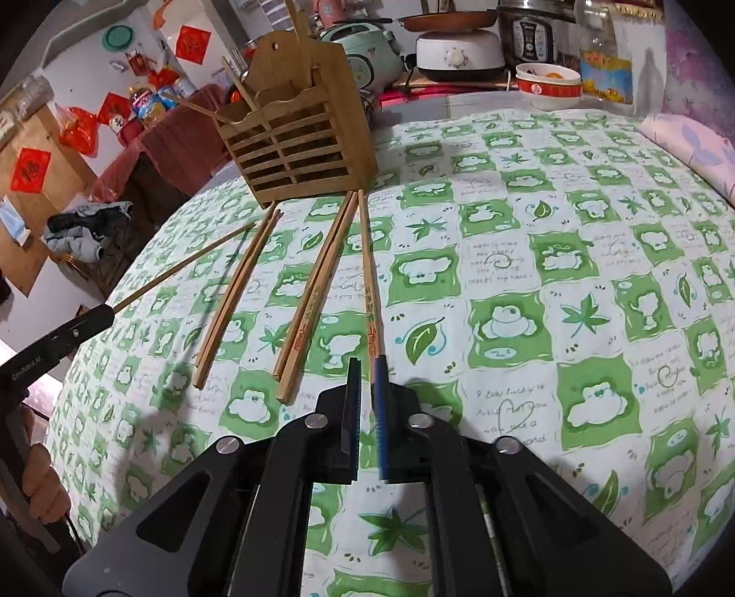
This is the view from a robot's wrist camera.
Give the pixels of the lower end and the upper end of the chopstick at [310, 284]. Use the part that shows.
[275, 379] and [351, 190]
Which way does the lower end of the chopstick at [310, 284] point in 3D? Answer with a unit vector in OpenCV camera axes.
[-0.19, 0.80, -0.57]
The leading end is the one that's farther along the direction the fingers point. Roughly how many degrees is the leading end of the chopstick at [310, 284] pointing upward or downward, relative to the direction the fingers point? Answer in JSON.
{"direction": "up", "degrees": 38}
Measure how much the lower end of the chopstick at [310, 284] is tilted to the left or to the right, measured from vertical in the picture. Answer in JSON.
{"direction": "left", "degrees": 22}
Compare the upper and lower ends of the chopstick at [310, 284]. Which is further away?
Upper.
